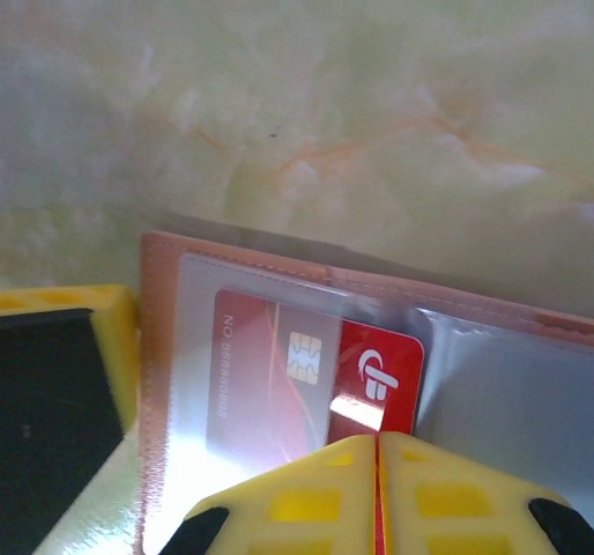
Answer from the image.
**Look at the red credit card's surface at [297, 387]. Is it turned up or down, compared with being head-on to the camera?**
Down

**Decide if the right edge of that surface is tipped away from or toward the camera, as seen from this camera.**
Toward

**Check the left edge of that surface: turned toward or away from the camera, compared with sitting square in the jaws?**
Away

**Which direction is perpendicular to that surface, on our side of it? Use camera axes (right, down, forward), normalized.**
(-0.55, 0.13, -0.83)

